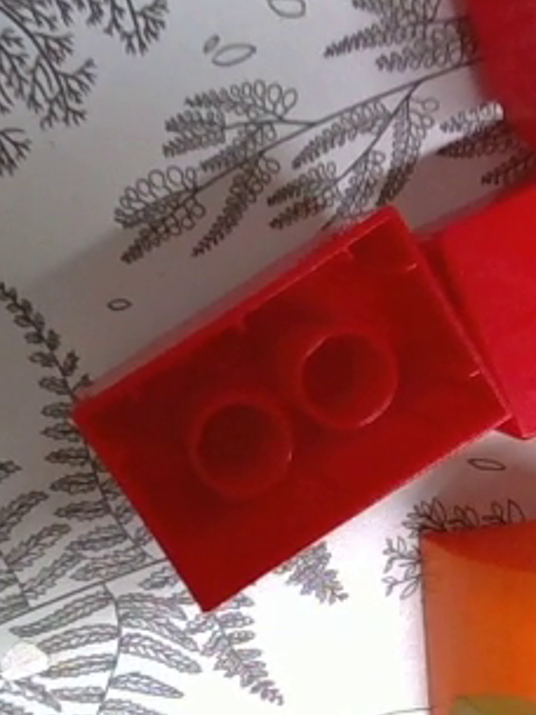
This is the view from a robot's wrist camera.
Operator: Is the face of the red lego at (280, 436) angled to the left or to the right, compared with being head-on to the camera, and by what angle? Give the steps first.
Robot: Normal (right, down, forward): x=0.18, y=0.03, z=-0.98
Result: 11° to the right
